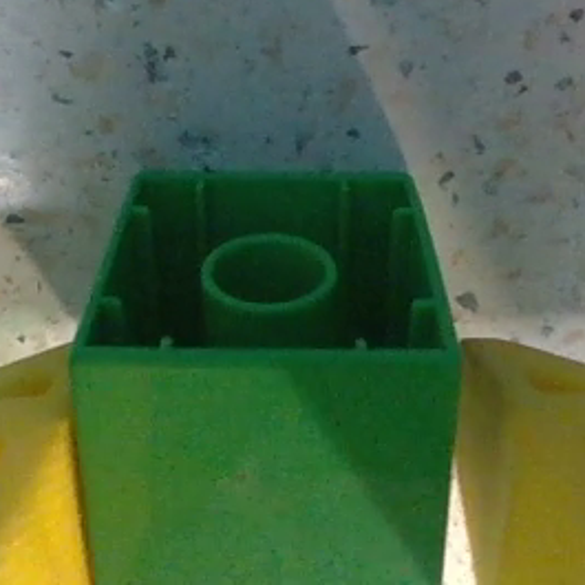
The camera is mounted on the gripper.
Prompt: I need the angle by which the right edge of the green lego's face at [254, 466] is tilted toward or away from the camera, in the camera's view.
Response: 0 degrees.

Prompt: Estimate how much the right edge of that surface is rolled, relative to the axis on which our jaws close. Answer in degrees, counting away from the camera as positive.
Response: 1

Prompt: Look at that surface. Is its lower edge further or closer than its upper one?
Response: Further.

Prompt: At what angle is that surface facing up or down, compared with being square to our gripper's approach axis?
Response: 6 degrees up.

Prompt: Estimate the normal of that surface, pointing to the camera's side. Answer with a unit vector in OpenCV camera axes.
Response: x=0.04, y=0.57, z=-0.82

